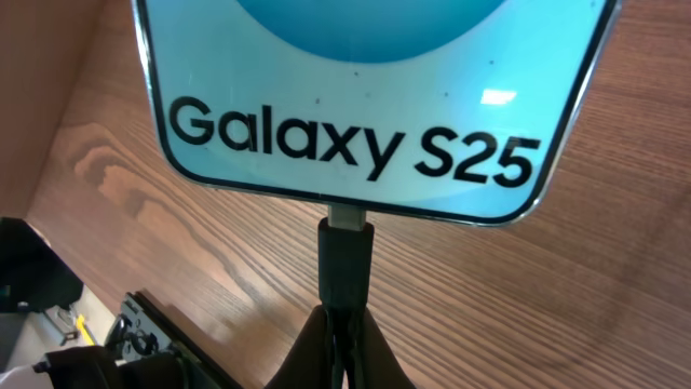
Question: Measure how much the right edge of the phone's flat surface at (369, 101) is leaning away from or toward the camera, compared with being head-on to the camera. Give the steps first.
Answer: Normal (right, down, forward): [-0.06, 0.40, -0.92]
Result: 0°

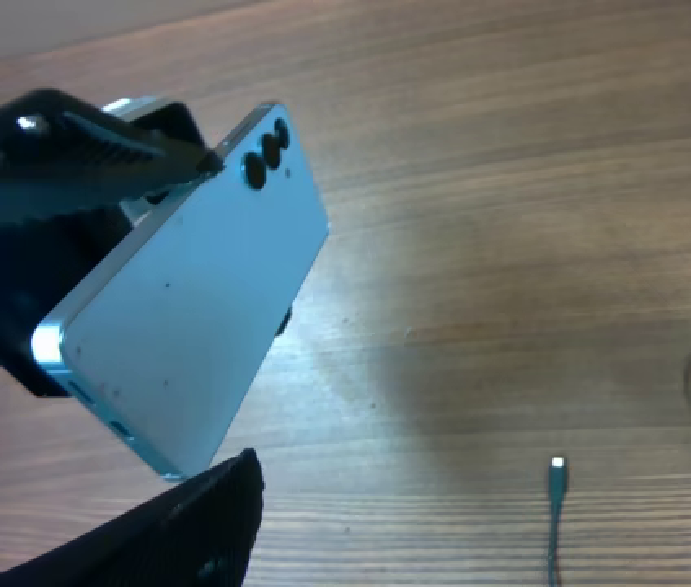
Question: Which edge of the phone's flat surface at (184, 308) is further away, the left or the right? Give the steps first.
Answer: Normal (right, down, forward): [0.91, -0.03, -0.42]
Result: right

